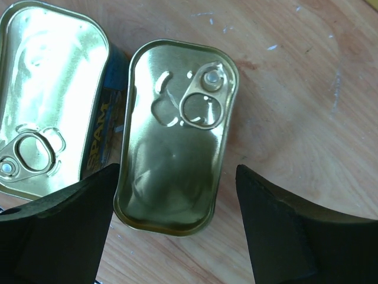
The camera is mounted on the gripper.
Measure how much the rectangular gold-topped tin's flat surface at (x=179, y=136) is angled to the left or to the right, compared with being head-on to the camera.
to the left by 4 deg
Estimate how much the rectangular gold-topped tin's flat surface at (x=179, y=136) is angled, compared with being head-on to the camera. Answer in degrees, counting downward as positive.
8
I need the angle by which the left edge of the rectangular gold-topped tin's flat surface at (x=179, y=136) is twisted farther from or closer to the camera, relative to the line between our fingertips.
farther from the camera by 2 deg
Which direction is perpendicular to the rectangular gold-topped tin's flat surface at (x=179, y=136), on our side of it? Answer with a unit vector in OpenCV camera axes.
[-0.03, 0.16, -0.99]
